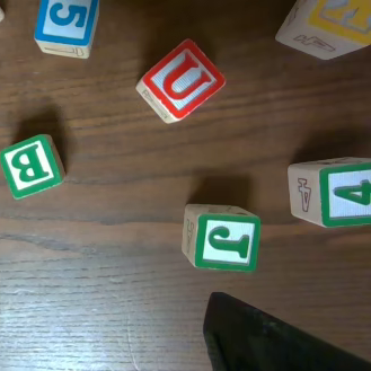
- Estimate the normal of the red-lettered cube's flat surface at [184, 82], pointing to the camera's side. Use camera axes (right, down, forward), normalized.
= (0.21, 0.12, -0.97)
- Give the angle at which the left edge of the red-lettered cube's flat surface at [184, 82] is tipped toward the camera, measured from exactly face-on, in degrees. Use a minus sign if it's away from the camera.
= 11
